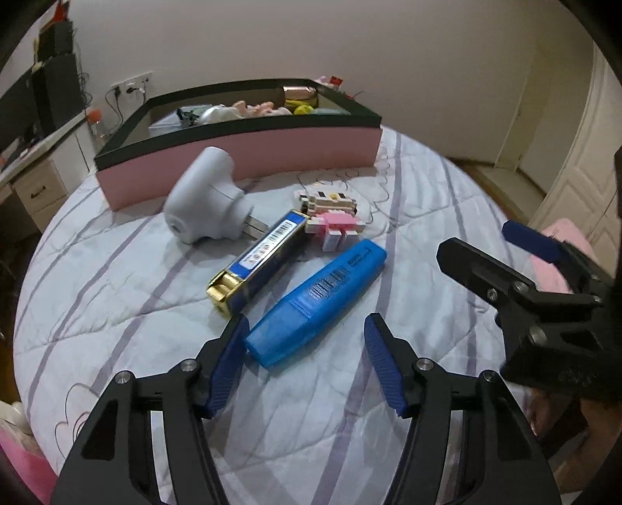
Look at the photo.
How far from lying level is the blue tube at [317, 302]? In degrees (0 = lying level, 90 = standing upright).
1 deg

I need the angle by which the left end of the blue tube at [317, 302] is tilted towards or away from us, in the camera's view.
towards us by 31 deg

